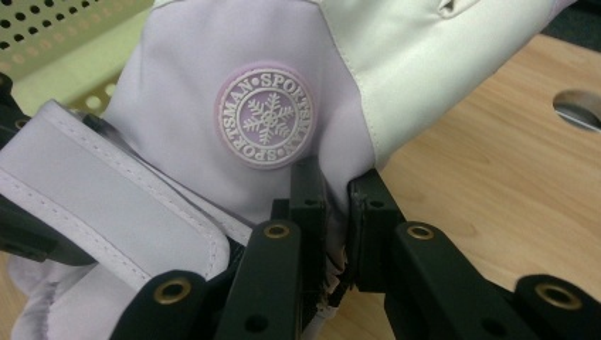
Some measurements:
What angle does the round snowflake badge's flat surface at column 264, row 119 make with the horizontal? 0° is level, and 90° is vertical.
50 deg.
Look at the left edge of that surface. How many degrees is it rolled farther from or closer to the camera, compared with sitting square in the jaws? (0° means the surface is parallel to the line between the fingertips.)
Closer to the camera by 3 deg.
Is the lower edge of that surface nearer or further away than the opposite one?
Further away.
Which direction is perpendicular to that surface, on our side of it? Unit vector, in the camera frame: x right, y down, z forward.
[0.06, 0.30, -0.95]
